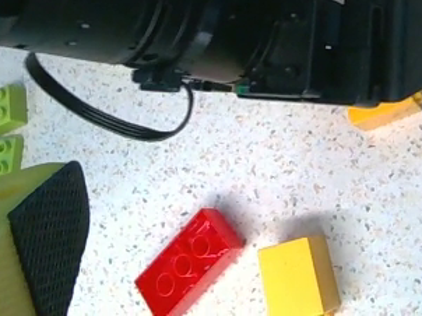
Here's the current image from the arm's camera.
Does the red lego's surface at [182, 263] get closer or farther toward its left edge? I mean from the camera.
farther
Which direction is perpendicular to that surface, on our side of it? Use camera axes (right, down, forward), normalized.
x=-0.51, y=-0.19, z=-0.84
